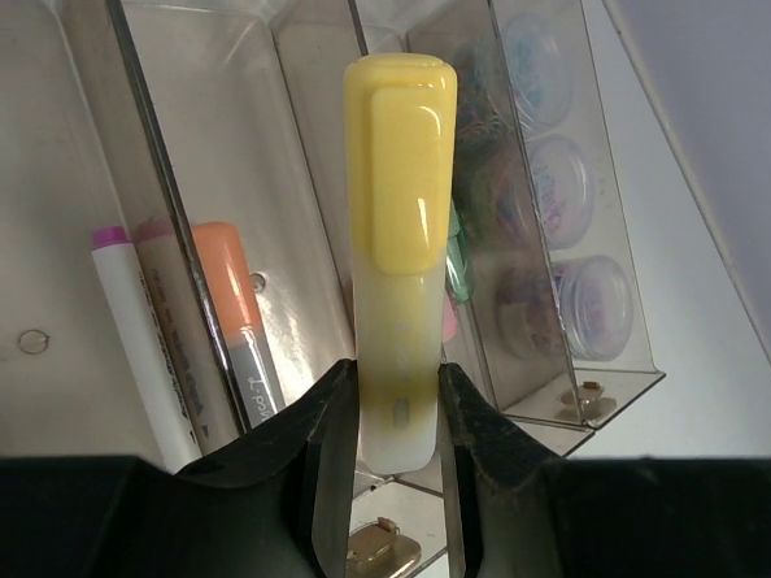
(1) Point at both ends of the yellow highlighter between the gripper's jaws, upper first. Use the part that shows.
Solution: (393,53) and (398,473)
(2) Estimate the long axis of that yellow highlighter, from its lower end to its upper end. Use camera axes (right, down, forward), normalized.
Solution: [-0.02, -0.88, -0.47]
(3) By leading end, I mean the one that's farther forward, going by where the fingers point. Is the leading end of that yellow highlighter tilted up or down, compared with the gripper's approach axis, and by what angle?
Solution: 70 degrees up
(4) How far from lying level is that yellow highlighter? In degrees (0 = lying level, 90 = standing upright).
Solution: 27 degrees
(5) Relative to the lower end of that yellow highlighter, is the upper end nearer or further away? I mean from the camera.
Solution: nearer
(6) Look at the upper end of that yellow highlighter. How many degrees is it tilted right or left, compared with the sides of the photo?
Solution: 1 degree left
